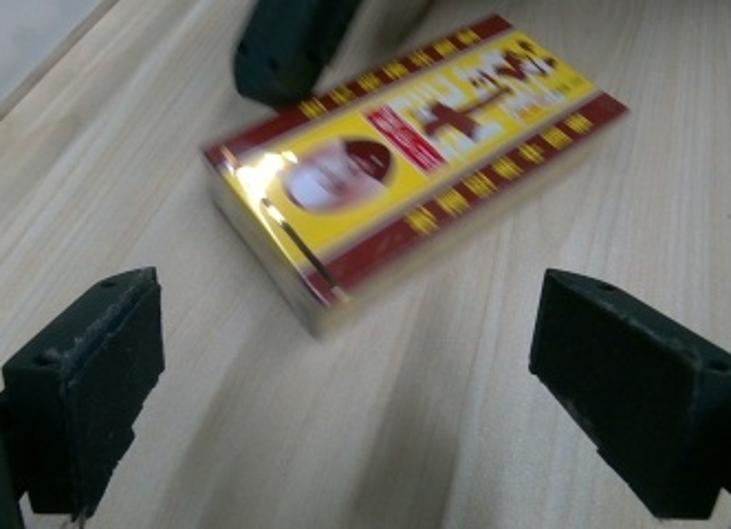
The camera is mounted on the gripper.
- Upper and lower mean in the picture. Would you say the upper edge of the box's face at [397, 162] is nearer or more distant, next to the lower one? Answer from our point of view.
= More distant.
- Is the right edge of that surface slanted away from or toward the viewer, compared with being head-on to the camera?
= Away from the viewer.
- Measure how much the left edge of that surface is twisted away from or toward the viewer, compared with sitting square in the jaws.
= 3° toward the viewer.
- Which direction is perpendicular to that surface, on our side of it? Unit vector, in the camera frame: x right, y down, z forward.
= [0.17, -0.45, -0.88]
